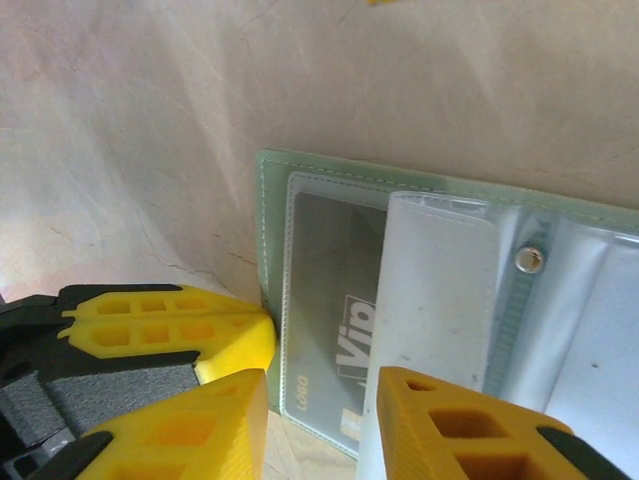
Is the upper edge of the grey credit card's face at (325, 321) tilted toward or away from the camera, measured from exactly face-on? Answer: Toward.
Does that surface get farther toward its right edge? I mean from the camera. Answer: No.
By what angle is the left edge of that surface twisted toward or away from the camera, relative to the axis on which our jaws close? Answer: Away by 32°.
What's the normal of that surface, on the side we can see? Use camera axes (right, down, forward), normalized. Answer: x=-0.53, y=0.27, z=-0.80
